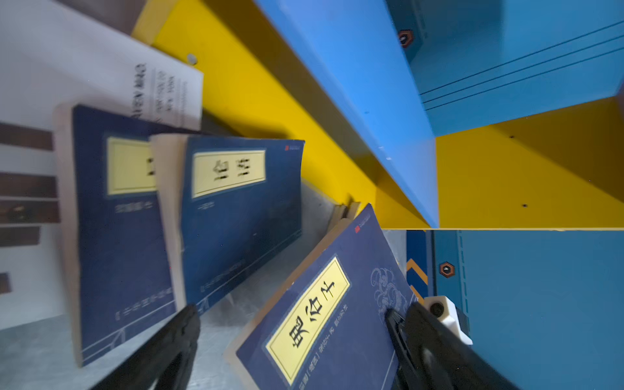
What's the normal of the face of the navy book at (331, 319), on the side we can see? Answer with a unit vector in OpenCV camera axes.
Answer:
[0.67, -0.25, -0.70]
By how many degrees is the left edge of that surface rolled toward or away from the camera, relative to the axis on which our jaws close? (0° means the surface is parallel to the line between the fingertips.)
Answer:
Toward the camera by 39°.
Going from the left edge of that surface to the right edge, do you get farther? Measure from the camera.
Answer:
Yes.
